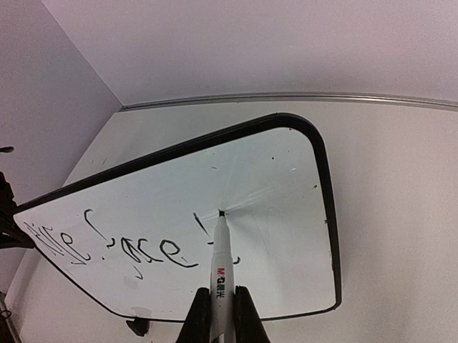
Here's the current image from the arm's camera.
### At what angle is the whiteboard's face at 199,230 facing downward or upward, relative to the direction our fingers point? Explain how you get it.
Normal (right, down, forward): (-0.11, 0.56, -0.82)
Fingers: (-0.02, -0.44, 0.90)
Result: Down by 8°

